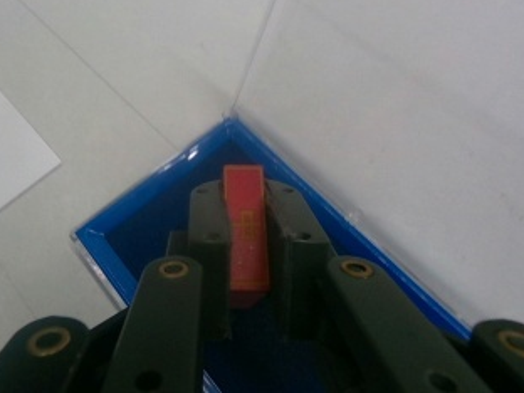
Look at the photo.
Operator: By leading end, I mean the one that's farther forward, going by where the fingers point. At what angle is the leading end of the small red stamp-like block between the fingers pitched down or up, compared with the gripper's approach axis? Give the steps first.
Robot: Ends: upper <245, 164>; lower <250, 308>
Axis, lower to upper (right, down, forward): [-0.05, -0.87, 0.49]
Fingers: [-0.14, -0.32, 0.94]
Result: 42 deg up
